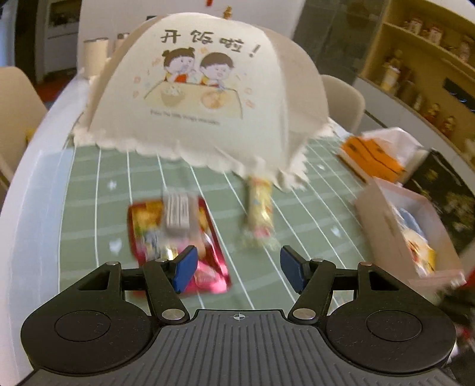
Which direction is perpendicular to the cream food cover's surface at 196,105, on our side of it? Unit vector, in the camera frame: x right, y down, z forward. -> x=0.10, y=0.18, z=-0.98
